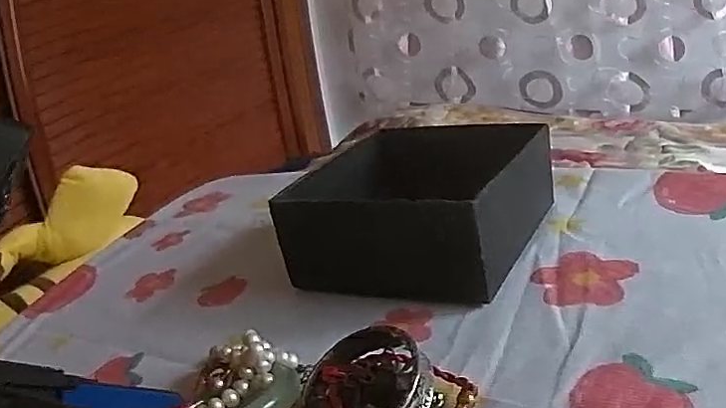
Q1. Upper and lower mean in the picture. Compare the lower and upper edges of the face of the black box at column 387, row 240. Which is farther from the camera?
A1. Lower

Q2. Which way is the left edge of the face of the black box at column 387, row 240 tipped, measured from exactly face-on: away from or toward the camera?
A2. Away

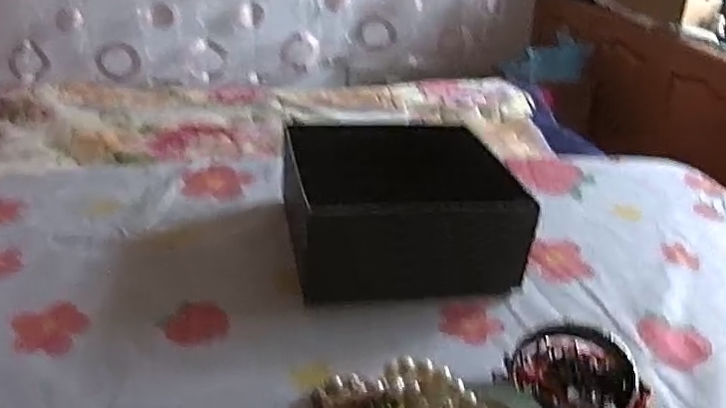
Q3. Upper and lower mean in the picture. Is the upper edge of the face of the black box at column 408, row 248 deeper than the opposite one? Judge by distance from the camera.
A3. No

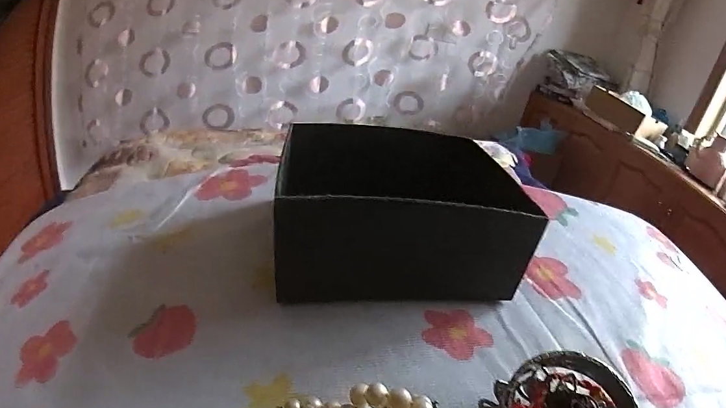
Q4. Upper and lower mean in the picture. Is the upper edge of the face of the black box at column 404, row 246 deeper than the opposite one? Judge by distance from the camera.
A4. No

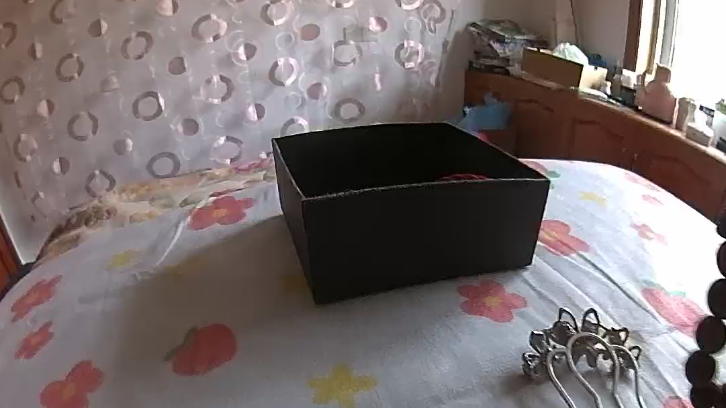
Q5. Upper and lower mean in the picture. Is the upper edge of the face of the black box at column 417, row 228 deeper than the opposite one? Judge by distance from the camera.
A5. No

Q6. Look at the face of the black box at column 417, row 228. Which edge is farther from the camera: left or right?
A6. Right

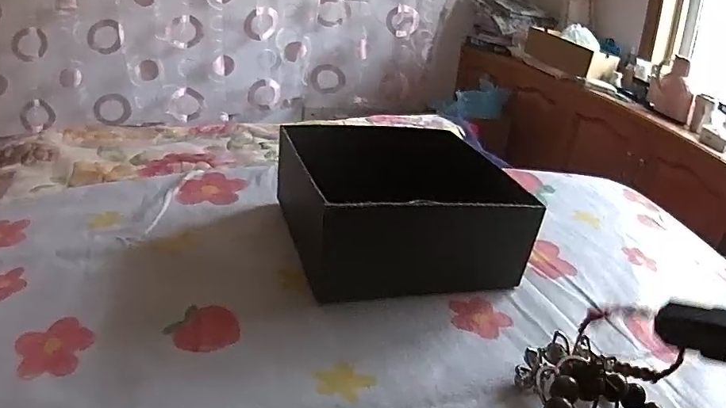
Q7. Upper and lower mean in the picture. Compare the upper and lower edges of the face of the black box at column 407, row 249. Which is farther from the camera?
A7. Lower

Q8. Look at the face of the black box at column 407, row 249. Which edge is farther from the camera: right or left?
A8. Right

